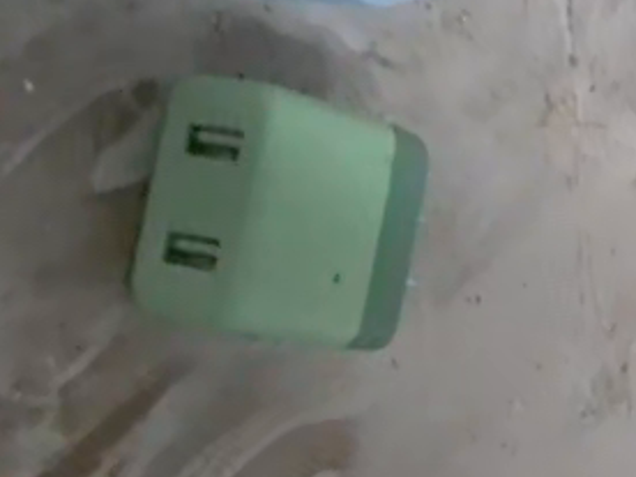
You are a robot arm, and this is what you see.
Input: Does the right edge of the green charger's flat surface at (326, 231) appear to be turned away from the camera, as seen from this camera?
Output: yes
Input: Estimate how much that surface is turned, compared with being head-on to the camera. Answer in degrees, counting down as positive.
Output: 11
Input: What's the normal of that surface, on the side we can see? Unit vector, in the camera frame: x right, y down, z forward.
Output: x=0.71, y=0.14, z=-0.69
